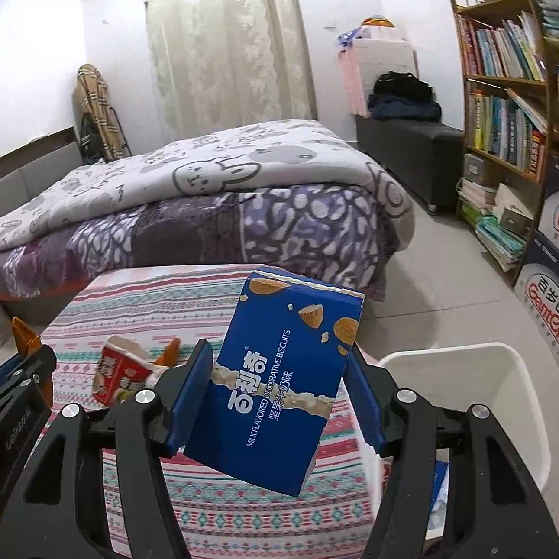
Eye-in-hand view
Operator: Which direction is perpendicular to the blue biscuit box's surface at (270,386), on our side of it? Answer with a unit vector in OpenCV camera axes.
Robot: x=-0.08, y=-0.41, z=-0.91
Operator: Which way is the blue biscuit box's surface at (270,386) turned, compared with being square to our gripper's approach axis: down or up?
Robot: up
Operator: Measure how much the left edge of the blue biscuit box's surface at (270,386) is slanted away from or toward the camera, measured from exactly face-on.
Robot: away from the camera by 6°
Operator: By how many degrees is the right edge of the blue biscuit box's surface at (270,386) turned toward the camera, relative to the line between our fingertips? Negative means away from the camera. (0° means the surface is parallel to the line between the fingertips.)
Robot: 5
